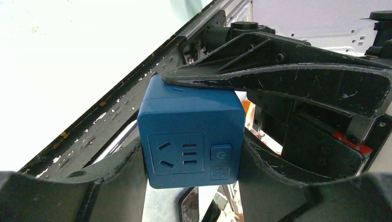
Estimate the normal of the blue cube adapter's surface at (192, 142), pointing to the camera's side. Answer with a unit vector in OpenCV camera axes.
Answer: [0.07, 0.43, -0.90]
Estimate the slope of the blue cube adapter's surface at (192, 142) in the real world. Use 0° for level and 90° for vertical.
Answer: 52°
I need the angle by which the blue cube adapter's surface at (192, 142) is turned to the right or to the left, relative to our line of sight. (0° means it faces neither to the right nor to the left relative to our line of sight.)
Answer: To the right by 4°
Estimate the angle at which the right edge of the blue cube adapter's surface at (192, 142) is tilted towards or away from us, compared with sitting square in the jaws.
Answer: Away from us by 4°
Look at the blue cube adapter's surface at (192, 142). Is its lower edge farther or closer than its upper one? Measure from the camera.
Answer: Farther
